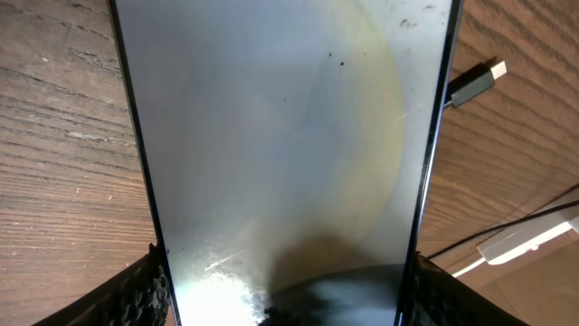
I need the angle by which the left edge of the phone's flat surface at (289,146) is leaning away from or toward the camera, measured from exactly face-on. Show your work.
Normal (right, down, forward): [0.01, 0.37, -0.93]
Result: 1 degree toward the camera
